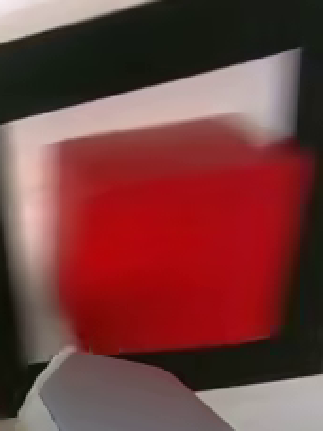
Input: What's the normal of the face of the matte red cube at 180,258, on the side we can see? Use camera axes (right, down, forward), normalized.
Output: (0.19, 0.34, -0.92)
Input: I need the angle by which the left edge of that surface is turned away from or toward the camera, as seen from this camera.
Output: 13 deg toward.
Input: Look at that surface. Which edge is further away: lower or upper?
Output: Lower.
